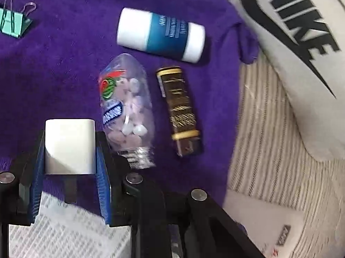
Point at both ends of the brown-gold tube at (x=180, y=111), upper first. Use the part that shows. (x=167, y=66) and (x=190, y=156)
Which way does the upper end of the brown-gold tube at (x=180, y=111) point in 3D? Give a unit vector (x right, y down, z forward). x=-0.23, y=-0.95, z=0.21
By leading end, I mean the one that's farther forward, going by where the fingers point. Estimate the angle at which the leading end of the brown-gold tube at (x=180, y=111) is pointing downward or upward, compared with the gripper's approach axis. 46 degrees up
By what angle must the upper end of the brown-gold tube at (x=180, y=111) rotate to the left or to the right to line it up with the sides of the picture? turn it 14 degrees right
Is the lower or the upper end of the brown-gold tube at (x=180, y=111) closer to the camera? lower
